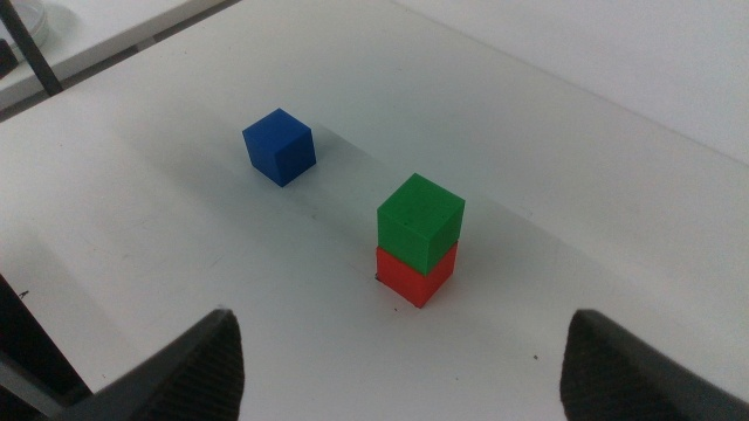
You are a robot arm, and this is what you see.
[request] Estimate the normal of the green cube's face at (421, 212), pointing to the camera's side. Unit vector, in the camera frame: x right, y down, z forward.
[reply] x=-0.04, y=-0.58, z=-0.81
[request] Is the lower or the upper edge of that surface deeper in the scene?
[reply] upper
